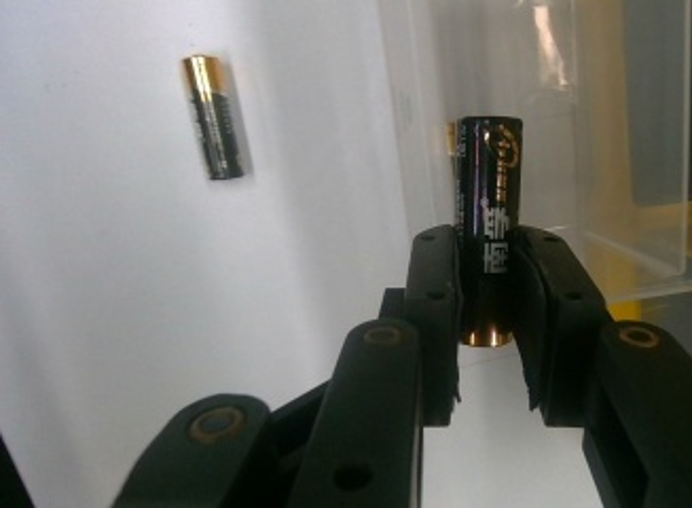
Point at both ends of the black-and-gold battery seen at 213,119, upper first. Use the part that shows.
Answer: 200,56 and 225,178
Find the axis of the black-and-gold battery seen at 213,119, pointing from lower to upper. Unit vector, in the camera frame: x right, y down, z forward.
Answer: (-0.15, -0.97, -0.19)
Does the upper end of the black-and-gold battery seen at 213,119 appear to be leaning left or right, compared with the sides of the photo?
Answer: left
